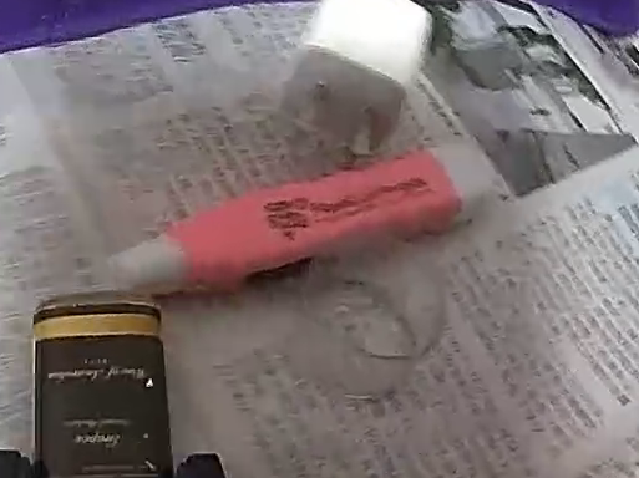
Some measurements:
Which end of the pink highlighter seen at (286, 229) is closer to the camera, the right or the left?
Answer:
Left
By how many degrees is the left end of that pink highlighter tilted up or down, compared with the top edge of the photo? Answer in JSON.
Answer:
{"direction": "down", "degrees": 16}
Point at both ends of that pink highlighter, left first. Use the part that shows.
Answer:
(112, 278) and (460, 181)
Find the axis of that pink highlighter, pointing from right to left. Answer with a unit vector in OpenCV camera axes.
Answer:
x=-0.84, y=0.24, z=-0.48
